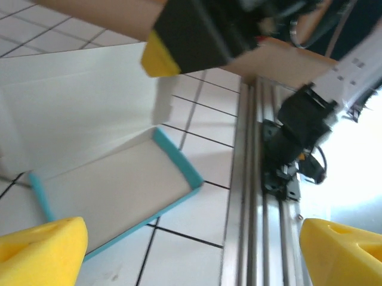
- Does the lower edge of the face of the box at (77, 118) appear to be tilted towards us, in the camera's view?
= nope
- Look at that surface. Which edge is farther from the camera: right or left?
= right
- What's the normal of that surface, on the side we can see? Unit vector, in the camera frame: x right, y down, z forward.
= [0.63, 0.66, -0.42]
